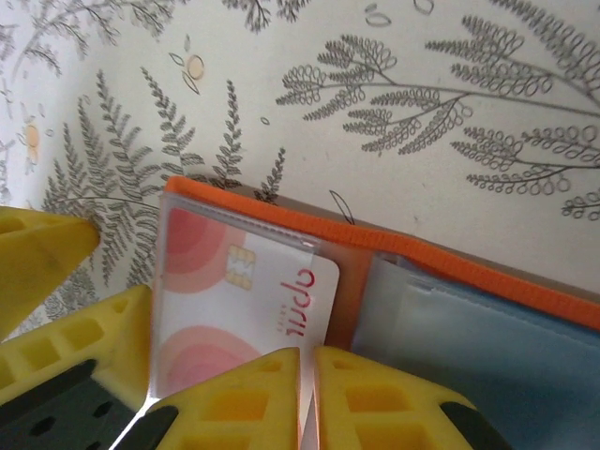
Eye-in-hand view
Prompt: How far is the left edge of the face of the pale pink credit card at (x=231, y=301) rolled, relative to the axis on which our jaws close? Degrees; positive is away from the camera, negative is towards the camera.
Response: 26

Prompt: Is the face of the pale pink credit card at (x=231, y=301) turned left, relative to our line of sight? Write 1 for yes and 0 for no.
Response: 1

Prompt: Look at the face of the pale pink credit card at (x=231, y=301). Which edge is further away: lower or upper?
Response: The lower edge.

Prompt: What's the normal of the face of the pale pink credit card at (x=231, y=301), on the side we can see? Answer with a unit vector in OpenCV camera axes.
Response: x=-0.45, y=0.20, z=-0.87

